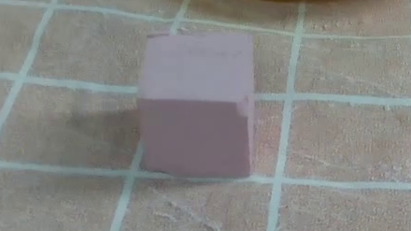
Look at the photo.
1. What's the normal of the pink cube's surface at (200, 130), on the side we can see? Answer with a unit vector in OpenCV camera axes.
[-0.15, 0.69, -0.71]
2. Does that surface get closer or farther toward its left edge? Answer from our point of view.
Farther.
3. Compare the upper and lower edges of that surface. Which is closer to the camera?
The upper edge.
